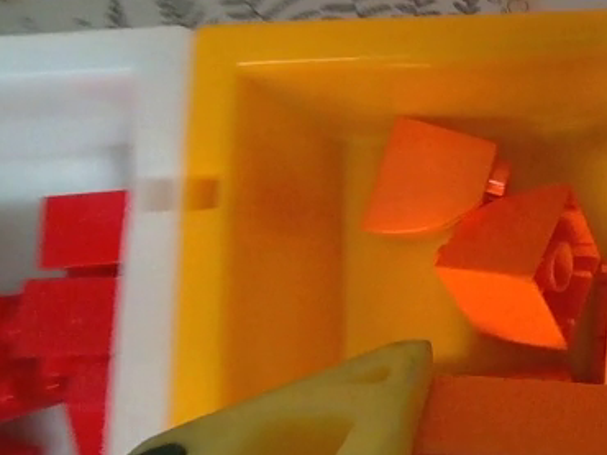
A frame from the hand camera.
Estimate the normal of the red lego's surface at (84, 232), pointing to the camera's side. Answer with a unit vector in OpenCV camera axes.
[-0.36, -0.10, -0.93]
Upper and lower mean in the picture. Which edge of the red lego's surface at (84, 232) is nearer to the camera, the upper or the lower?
Lower
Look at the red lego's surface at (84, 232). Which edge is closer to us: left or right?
Right
